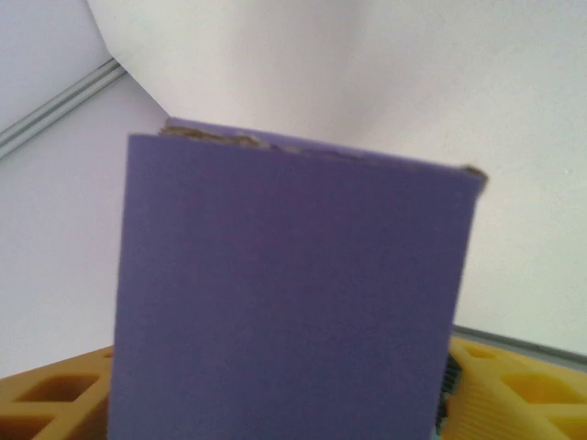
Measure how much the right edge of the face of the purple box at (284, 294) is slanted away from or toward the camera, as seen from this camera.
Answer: 2° away
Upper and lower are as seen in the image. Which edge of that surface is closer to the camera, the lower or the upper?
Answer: upper
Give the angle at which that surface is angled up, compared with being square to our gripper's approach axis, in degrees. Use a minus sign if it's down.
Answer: 17
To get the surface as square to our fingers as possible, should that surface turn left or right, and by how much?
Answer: turn it 5° left
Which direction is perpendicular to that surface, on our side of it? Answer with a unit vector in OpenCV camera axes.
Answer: (0.06, 0.15, -0.99)
